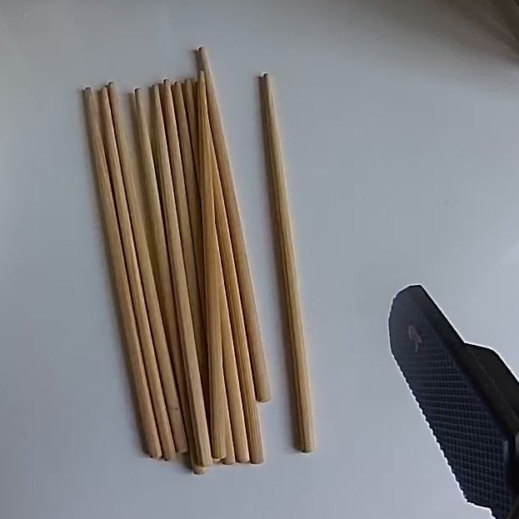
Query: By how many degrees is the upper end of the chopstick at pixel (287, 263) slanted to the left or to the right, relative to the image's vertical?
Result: left by 6 deg
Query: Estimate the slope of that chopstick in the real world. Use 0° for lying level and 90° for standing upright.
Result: 0 deg
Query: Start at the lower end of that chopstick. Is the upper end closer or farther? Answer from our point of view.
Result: farther
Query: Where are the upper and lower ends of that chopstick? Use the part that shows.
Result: (262, 74) and (304, 452)
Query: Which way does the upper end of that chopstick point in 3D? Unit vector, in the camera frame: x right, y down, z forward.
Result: (-0.09, -0.93, 0.36)
